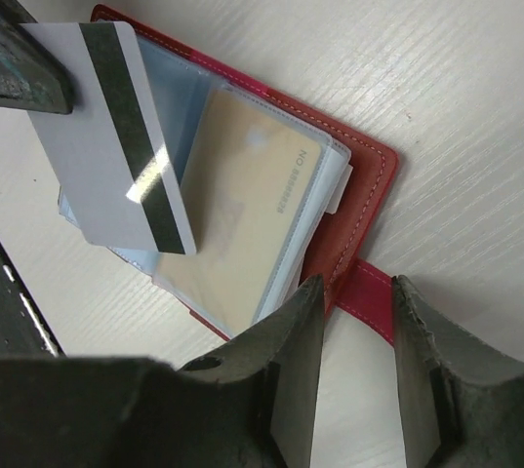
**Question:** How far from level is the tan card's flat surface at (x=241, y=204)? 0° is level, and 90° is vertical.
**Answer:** 1°

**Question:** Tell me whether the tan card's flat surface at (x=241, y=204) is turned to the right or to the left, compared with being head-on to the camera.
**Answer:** left

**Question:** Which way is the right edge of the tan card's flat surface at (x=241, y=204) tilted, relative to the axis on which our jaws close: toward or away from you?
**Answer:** toward

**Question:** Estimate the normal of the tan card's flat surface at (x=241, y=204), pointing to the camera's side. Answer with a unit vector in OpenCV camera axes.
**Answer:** x=-0.59, y=0.15, z=-0.79

